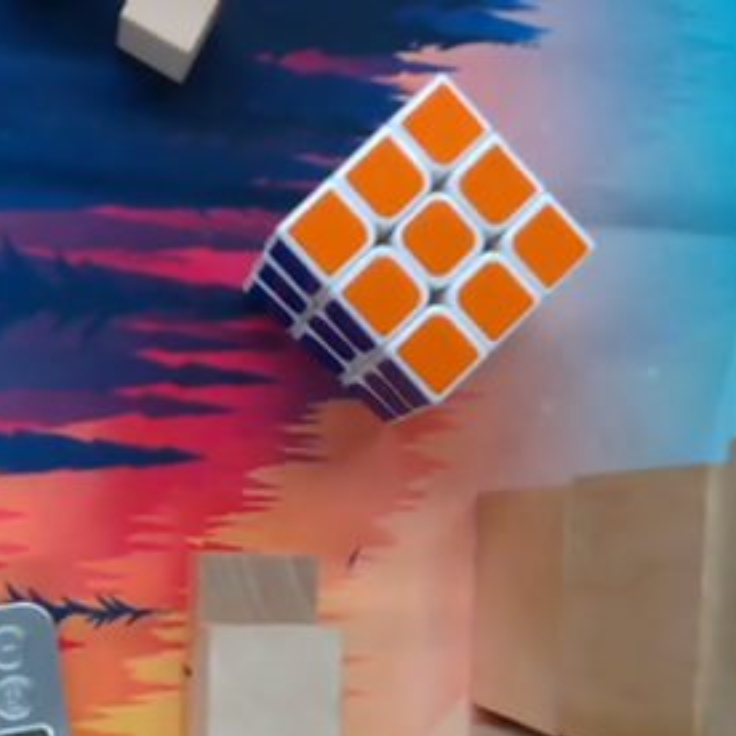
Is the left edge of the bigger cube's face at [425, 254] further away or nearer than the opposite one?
nearer
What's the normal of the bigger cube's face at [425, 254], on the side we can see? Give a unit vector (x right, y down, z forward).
[0.24, -0.12, -0.96]
